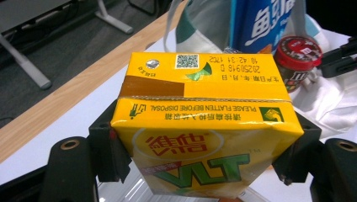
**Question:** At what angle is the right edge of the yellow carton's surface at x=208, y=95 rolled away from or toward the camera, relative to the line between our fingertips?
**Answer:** Toward the camera by 2 deg

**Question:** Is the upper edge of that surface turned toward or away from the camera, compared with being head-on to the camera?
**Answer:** Away from the camera

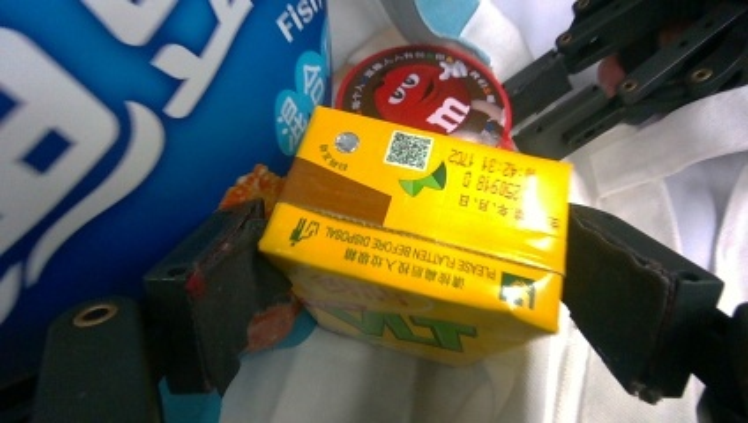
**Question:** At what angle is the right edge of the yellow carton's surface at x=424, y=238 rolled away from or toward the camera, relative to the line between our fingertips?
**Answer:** Toward the camera by 1 deg

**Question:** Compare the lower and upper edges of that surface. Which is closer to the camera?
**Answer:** The lower edge

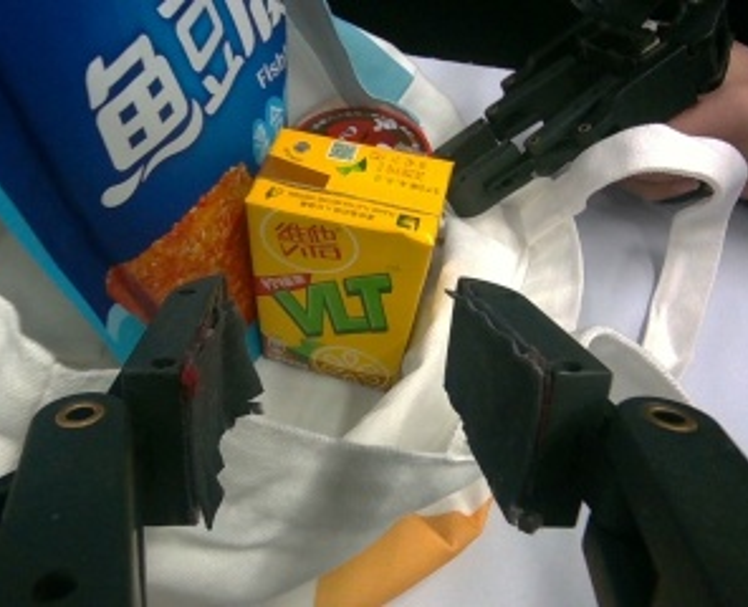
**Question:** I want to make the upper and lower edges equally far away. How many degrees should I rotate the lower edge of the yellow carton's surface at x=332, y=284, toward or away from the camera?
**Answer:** Turn it toward the camera by 51 deg

